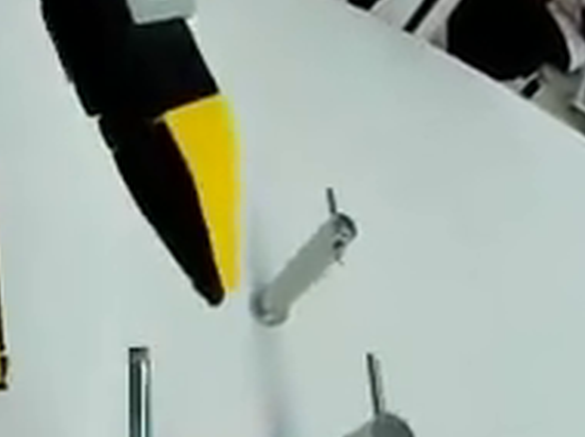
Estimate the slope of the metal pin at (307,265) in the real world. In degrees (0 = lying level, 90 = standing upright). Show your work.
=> Ends: upper (355,211); lower (257,319)
Axis, lower to upper (right, down, forward): (0.51, -0.62, -0.60)
Up: (0.51, -0.61, -0.60)
Result: 89°
